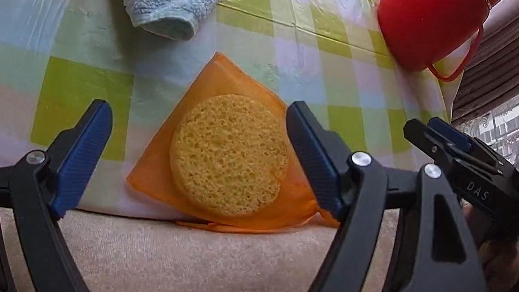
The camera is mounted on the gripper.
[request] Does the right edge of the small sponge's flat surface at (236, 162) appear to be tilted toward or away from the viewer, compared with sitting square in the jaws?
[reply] away
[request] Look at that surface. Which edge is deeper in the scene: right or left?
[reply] the right edge
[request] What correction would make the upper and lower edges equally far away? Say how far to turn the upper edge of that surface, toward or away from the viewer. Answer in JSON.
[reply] {"turn": "toward", "degrees": 7}
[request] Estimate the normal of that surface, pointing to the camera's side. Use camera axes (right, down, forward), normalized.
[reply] x=0.53, y=-0.17, z=-0.83
